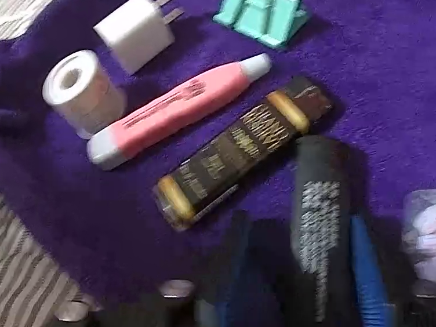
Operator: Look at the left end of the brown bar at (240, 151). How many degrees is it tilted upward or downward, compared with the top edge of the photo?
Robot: downward by 39 degrees
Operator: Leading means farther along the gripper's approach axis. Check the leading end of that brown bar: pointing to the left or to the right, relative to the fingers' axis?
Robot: to the right
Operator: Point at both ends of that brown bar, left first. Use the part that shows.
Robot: (161, 215) and (319, 87)
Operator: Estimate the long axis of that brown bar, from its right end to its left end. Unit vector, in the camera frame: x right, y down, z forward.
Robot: (-0.78, 0.63, -0.03)
